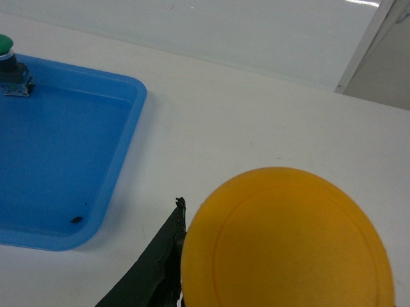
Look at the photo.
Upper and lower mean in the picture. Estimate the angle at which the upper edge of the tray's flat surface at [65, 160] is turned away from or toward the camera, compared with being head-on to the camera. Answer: 36 degrees away
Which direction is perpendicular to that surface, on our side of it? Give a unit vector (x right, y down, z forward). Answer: (0.16, -0.59, -0.79)
